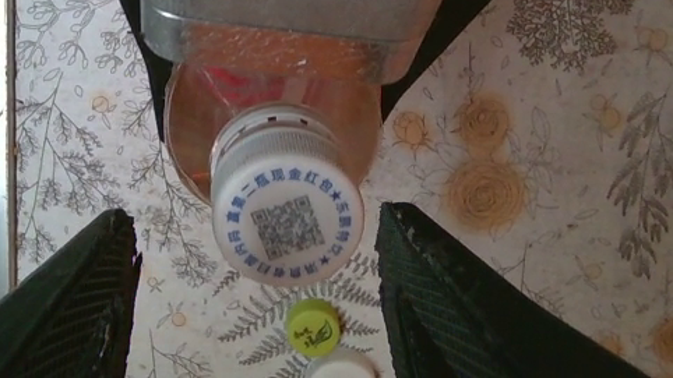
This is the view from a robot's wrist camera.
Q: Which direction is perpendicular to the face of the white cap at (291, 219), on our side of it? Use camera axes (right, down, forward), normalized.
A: (0.14, 0.47, -0.87)
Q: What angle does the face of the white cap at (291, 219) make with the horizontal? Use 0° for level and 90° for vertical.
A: 6°
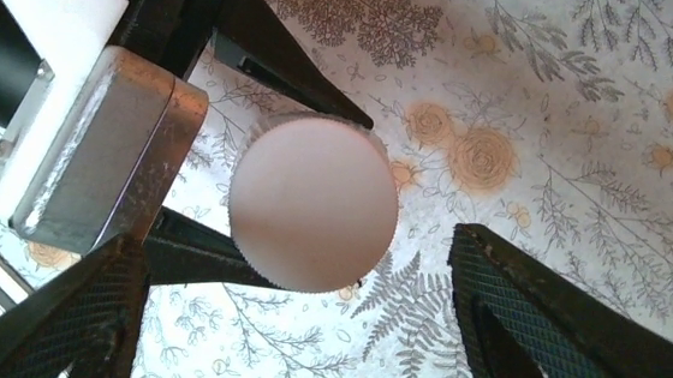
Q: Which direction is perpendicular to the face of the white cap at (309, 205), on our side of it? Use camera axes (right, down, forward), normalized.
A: (0.11, 0.04, -0.99)
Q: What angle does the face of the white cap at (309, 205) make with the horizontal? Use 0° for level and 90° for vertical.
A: 4°
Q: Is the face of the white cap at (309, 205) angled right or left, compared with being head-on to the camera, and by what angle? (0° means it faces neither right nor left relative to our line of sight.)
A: 3° right
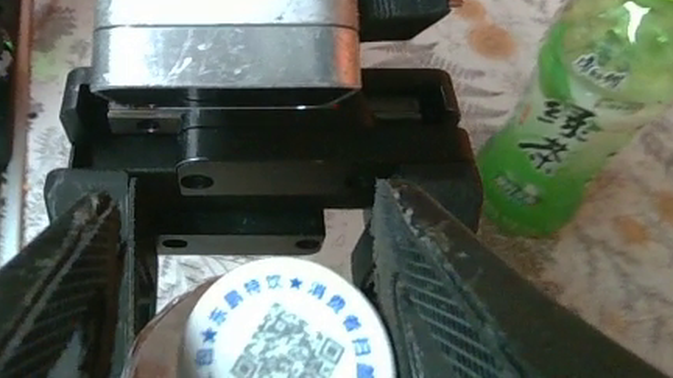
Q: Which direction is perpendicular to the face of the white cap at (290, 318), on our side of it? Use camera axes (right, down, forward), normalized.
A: (0.13, -0.43, -0.90)
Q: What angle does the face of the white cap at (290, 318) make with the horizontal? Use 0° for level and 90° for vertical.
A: 4°
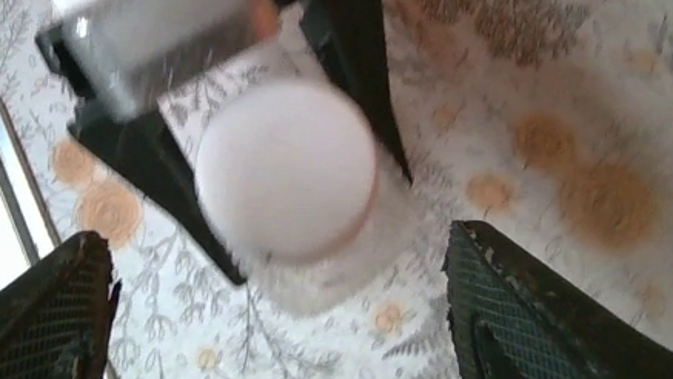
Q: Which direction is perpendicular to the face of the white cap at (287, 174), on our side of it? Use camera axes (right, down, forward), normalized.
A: (0.06, -0.09, -0.99)
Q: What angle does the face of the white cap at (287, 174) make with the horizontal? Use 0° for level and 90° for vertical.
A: 8°
